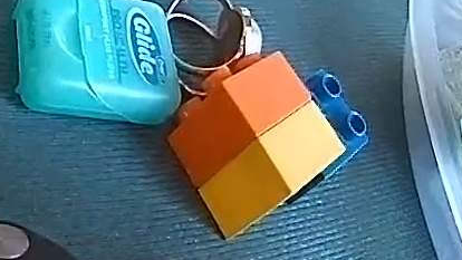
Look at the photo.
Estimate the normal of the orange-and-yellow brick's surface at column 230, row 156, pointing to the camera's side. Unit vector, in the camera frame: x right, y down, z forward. (-0.57, 0.30, -0.76)
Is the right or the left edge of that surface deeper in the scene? left
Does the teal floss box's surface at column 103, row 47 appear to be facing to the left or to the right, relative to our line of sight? right
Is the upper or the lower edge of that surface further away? upper
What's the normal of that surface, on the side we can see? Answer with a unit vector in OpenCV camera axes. (0.57, -0.44, -0.69)
